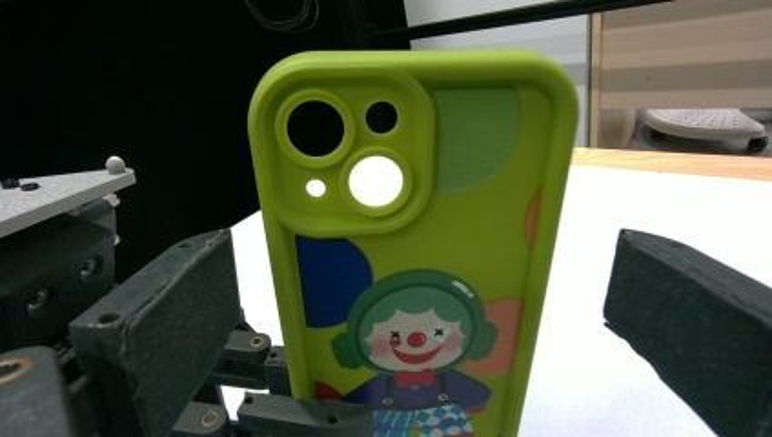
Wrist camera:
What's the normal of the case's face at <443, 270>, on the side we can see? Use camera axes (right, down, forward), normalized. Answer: x=0.04, y=0.42, z=-0.91
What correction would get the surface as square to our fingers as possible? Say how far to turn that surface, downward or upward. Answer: turn it upward by 7 degrees
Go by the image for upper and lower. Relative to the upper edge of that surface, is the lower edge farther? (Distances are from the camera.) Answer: yes
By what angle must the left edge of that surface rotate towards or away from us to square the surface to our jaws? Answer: turn it away from us by 2 degrees
